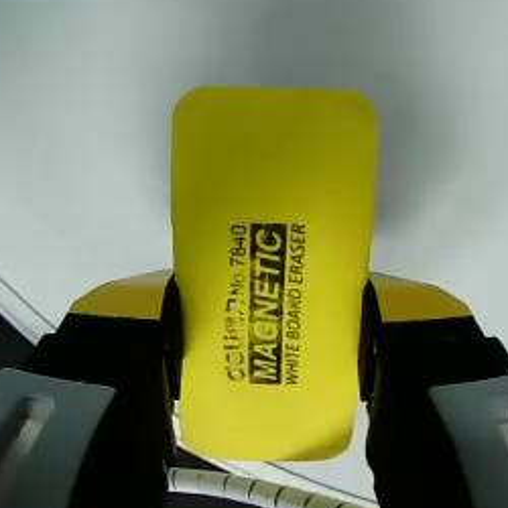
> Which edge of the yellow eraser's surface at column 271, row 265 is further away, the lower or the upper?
lower
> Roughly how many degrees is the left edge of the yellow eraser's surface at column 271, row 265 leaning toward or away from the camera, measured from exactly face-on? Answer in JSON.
{"direction": "none", "degrees": 0}
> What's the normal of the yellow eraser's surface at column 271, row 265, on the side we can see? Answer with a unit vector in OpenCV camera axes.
x=-0.04, y=0.25, z=-0.97
